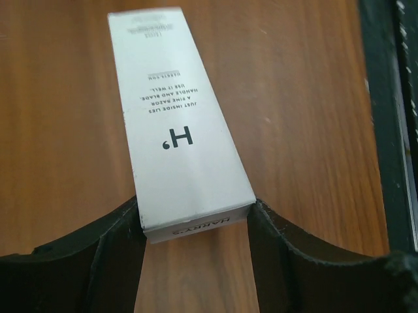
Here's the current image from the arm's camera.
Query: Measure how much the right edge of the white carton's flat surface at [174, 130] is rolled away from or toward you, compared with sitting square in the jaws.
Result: 2 deg away from me
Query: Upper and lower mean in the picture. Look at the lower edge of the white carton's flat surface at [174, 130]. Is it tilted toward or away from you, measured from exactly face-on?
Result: Toward me
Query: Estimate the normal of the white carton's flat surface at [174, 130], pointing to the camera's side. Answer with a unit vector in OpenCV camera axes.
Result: (0.04, -0.47, -0.88)
